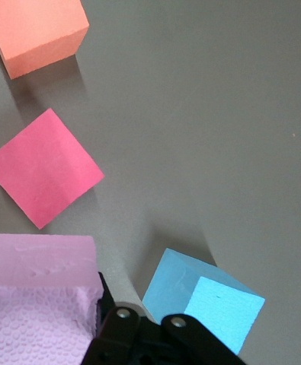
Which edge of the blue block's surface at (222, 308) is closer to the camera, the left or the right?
the left edge
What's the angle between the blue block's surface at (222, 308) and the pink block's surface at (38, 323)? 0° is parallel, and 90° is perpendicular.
3 degrees
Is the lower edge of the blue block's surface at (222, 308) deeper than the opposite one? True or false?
true
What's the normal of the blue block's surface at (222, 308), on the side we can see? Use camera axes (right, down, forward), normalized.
x=0.37, y=0.12, z=-0.92
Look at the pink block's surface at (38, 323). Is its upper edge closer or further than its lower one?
closer
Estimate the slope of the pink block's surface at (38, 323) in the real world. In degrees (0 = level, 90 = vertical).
3 degrees
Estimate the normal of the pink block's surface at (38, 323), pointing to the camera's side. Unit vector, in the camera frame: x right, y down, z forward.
x=0.35, y=0.17, z=-0.92
